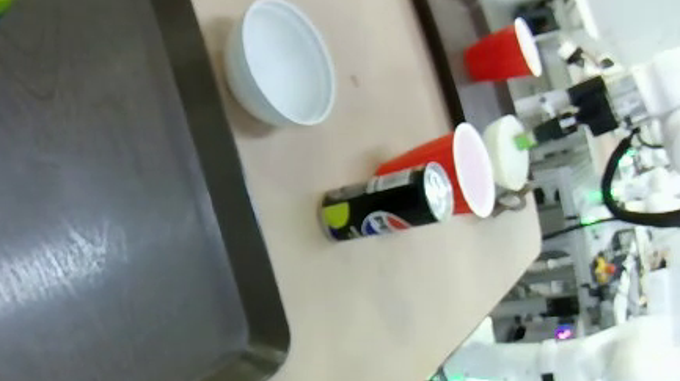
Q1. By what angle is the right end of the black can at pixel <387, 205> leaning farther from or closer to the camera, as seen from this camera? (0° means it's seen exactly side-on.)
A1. Closer by 30°.

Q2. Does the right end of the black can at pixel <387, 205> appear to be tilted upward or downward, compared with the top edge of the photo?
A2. Up.

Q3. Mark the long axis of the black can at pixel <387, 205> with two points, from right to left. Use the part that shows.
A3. <452, 191> and <321, 220>

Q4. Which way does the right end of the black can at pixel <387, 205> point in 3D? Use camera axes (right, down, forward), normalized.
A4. x=0.80, y=-0.21, z=-0.56

